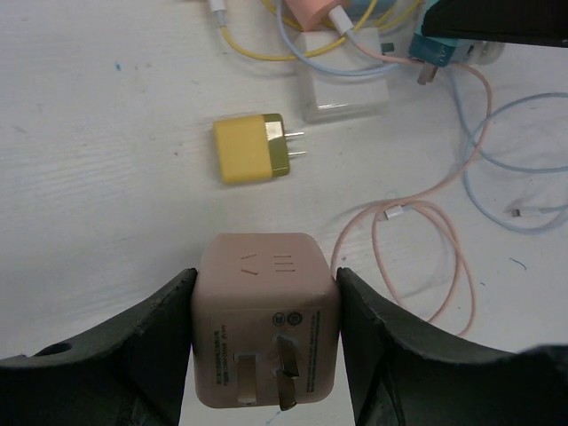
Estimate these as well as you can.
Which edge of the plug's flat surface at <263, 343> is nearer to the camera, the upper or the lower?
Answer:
upper
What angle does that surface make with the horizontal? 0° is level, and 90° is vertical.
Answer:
17 degrees
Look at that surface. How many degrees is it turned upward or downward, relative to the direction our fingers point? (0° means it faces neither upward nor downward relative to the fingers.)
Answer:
up by 31 degrees
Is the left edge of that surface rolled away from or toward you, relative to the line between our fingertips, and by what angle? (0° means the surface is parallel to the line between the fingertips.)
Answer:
toward by 6 degrees
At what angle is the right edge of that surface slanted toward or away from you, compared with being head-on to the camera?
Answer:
away by 3 degrees
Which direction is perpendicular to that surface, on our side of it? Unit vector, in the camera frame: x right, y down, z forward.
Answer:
[0.10, 0.29, -0.95]
